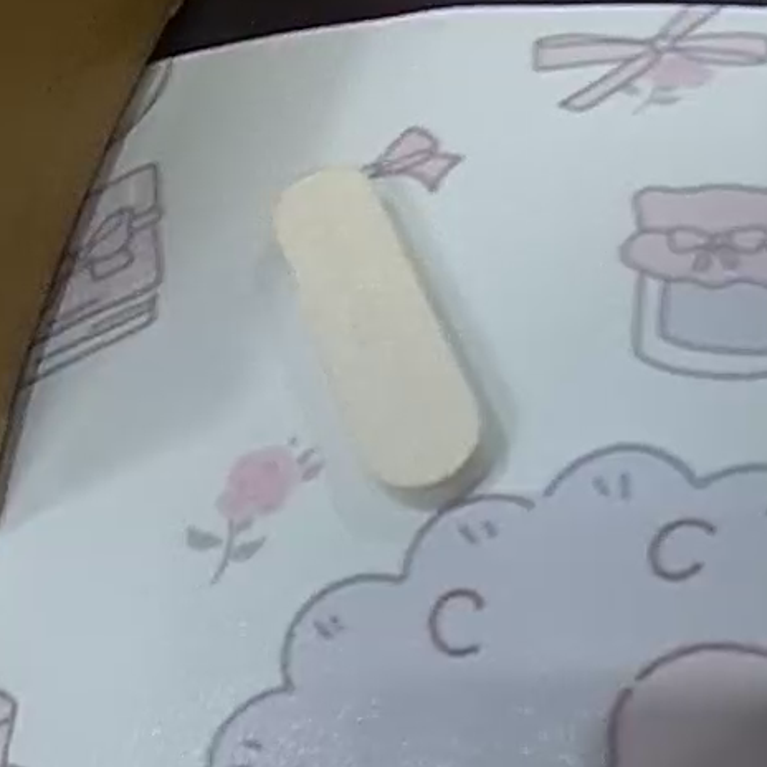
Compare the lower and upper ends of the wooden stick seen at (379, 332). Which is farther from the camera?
upper
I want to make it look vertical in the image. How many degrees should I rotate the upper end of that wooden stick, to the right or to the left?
turn it 22° right
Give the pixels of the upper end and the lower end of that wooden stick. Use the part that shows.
(315, 171) and (445, 495)
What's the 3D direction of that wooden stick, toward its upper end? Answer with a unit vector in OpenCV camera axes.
[-0.31, -0.77, 0.56]
